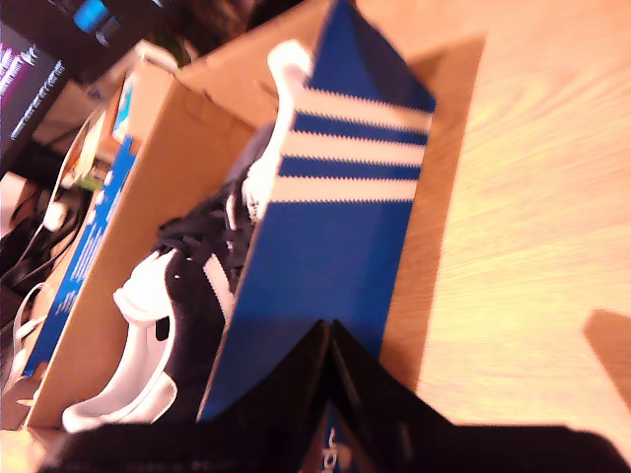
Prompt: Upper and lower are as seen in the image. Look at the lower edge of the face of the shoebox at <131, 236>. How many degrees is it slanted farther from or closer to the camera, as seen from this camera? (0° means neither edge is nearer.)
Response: farther by 2 degrees

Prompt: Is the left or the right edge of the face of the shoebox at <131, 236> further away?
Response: right

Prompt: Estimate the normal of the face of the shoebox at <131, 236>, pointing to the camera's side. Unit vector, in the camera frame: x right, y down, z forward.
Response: (0.72, 0.04, -0.70)

